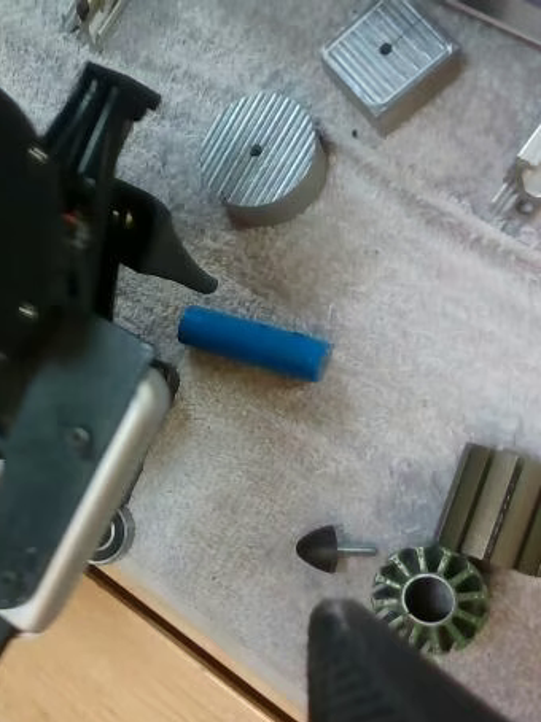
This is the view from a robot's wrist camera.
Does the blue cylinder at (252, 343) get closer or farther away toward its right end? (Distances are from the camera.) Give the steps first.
Ends: right (327, 363); left (180, 322)
Axis, left to right (right, down, forward): (0.93, 0.28, -0.24)
Result: closer
